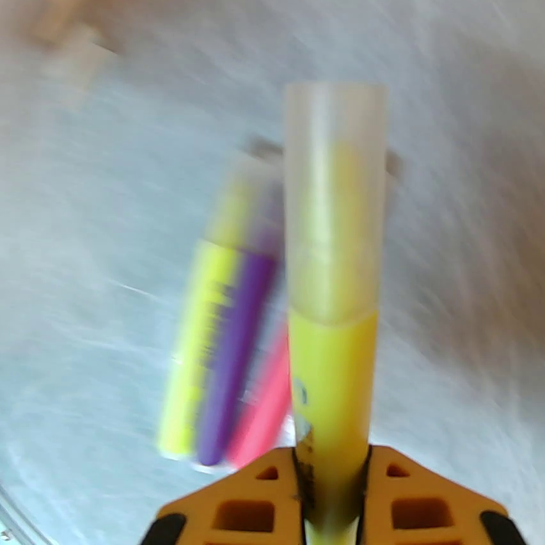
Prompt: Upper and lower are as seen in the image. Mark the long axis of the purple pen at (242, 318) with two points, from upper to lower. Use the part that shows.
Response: (284, 169) and (206, 466)

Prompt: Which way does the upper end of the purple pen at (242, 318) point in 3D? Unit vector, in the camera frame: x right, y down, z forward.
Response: x=0.27, y=-0.96, z=-0.06

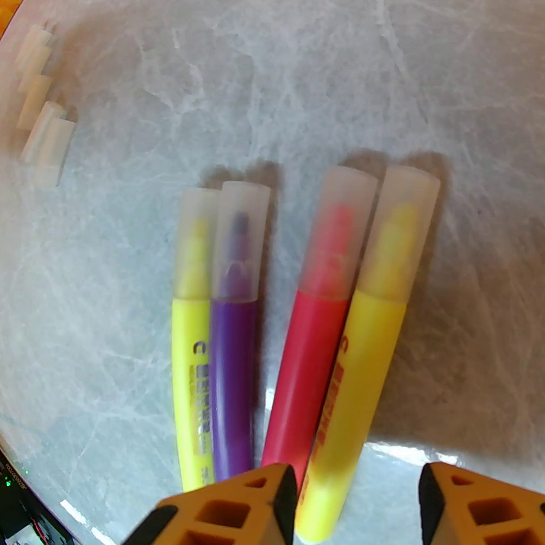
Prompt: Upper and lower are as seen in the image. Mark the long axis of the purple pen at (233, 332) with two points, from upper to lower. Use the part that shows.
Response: (246, 181) and (236, 482)

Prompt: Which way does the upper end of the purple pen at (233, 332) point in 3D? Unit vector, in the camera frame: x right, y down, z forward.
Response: x=0.08, y=-0.99, z=-0.10

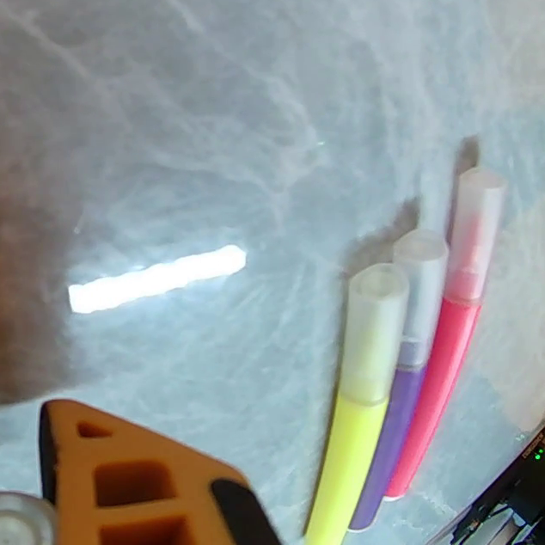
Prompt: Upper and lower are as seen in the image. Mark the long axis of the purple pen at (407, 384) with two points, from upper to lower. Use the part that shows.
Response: (434, 229) and (358, 530)

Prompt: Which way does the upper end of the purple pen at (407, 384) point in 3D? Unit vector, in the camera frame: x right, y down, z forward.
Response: x=-0.05, y=-0.83, z=-0.55

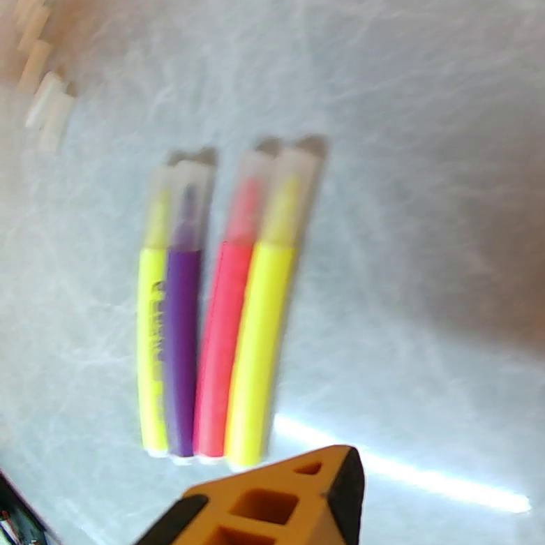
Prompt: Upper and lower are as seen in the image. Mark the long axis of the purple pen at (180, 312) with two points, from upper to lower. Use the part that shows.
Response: (197, 162) and (184, 461)

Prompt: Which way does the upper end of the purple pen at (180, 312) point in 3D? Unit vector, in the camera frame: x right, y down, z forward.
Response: x=0.09, y=-1.00, z=0.00

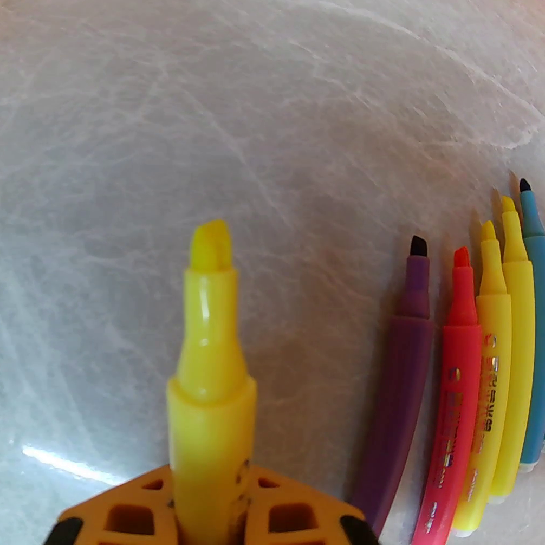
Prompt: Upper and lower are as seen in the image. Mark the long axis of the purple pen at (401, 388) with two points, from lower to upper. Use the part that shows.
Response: (359, 532) and (417, 235)

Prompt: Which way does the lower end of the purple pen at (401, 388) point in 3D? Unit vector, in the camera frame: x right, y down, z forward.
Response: x=-0.13, y=0.98, z=-0.15

